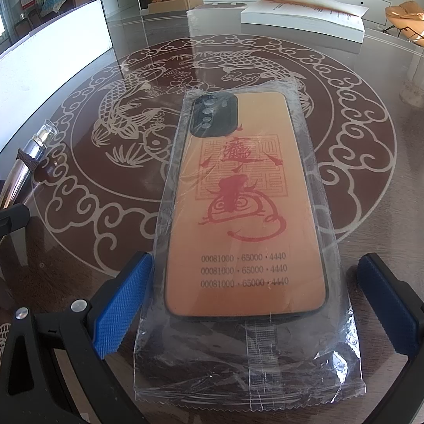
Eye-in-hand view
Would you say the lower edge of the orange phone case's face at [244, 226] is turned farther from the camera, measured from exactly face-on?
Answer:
no
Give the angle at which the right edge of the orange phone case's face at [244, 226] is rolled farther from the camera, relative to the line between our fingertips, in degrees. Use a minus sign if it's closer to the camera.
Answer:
-1
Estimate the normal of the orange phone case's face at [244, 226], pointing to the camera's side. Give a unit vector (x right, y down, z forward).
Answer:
x=-0.16, y=-0.49, z=-0.86
